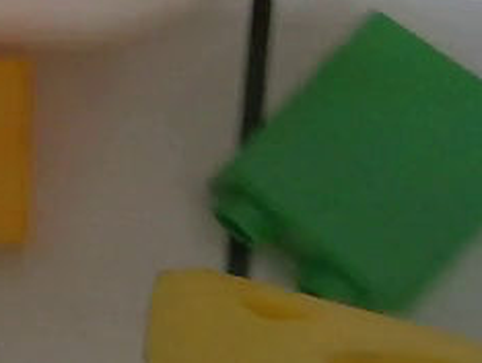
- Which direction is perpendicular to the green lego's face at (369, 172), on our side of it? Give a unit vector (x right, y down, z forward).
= x=0.23, y=-0.21, z=-0.95
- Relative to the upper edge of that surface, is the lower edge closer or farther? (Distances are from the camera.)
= Closer
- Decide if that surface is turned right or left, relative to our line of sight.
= Right
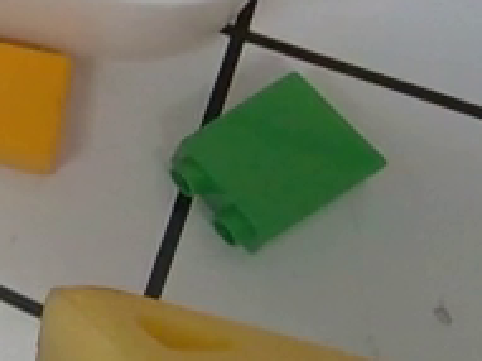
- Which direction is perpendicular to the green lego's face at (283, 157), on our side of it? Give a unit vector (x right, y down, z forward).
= x=0.25, y=-0.34, z=-0.91
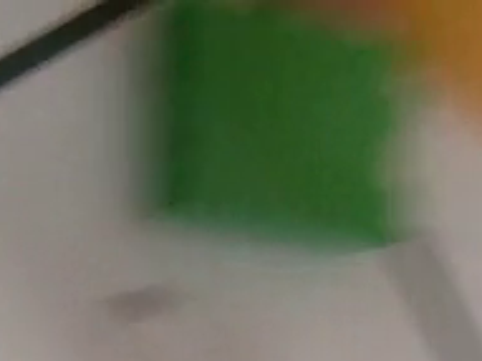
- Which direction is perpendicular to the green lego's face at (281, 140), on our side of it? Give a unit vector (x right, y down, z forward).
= x=0.42, y=-0.17, z=-0.89
